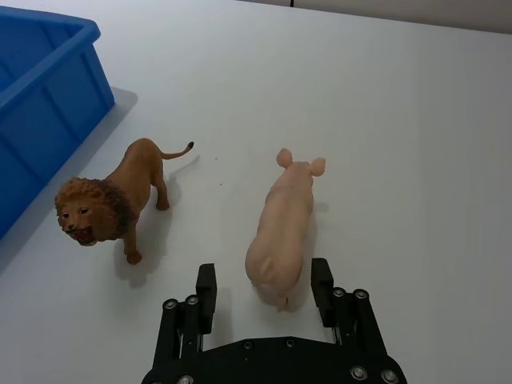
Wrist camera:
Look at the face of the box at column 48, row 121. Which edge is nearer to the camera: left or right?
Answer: The left edge
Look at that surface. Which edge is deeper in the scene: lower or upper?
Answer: The lower edge
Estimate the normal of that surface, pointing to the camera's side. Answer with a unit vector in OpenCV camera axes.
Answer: x=0.96, y=0.26, z=-0.07
